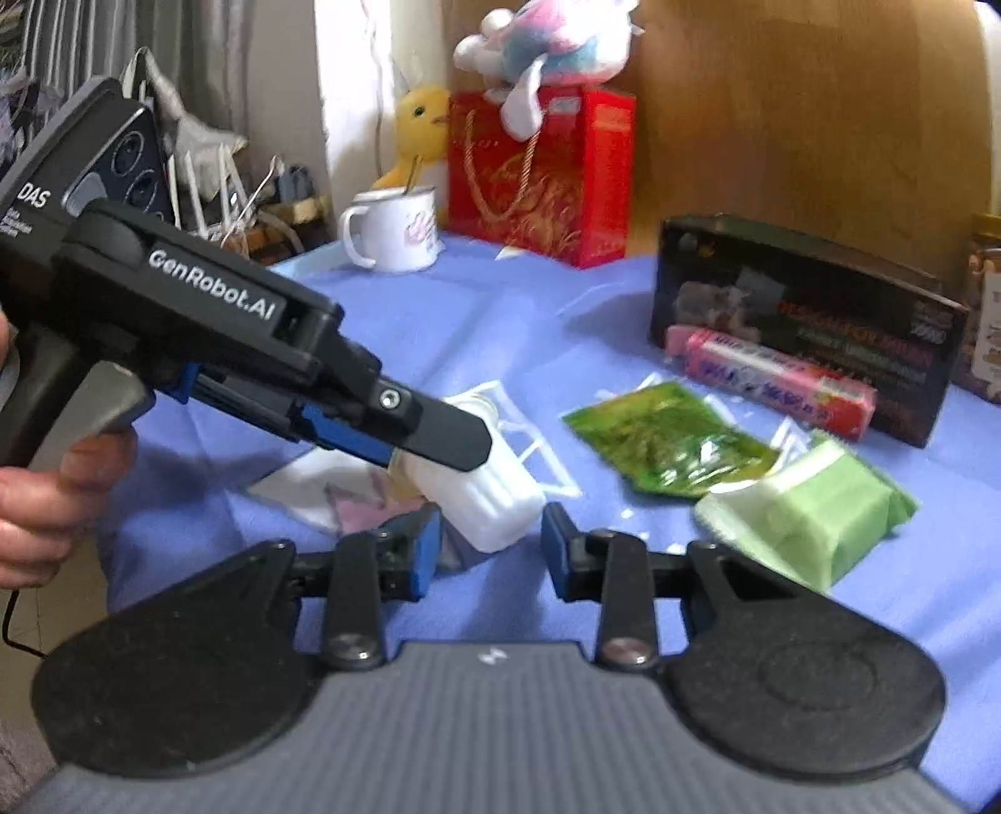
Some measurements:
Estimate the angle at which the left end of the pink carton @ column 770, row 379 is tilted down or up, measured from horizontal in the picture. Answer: 22° up
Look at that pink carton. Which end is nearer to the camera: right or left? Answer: right
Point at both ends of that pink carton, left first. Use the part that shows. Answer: column 666, row 340 and column 870, row 421
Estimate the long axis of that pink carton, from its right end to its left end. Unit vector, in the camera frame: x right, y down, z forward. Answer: x=-0.69, y=-0.36, z=0.62
